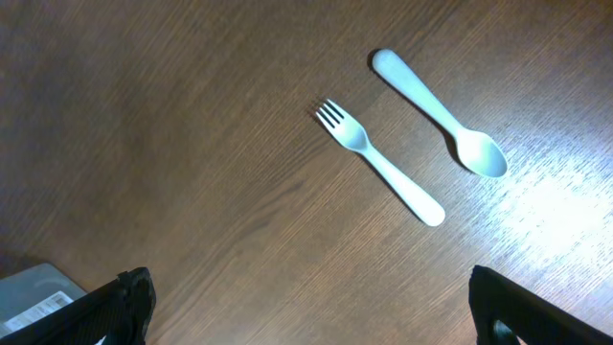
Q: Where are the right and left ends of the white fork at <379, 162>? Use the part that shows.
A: <440, 223> and <322, 105>
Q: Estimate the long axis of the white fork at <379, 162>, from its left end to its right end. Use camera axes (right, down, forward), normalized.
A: (0.72, 0.69, 0.06)
